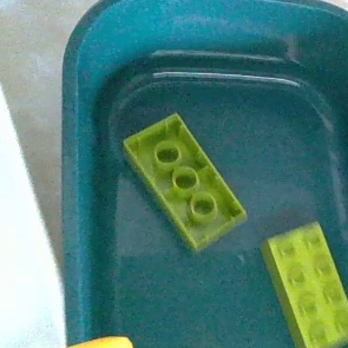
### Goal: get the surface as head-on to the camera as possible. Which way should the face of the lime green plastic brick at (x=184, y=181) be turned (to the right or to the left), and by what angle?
turn it to the left by 3 degrees

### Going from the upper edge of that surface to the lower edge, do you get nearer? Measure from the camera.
yes

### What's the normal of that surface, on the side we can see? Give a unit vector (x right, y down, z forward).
(0.03, -0.24, -0.97)

